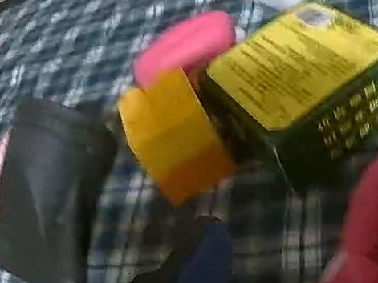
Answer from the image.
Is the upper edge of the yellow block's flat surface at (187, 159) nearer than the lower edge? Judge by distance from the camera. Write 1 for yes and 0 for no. 1
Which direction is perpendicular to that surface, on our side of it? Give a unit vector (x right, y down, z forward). (0.22, 0.58, -0.78)
